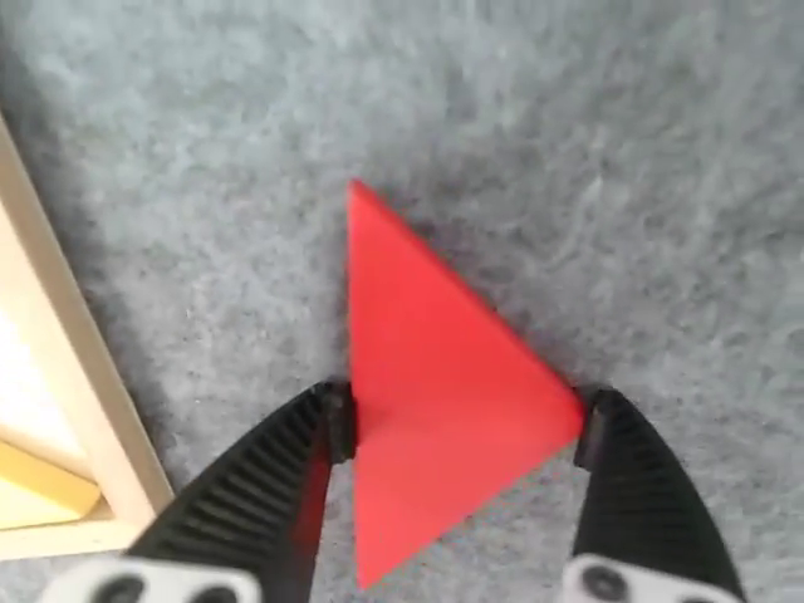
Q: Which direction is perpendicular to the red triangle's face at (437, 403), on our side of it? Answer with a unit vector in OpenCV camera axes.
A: x=-0.05, y=0.45, z=-0.89
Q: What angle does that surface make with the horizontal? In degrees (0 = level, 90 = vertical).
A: 0 degrees
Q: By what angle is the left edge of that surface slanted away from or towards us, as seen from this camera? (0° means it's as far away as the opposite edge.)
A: 0 degrees
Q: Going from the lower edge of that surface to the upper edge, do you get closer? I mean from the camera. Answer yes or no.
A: yes
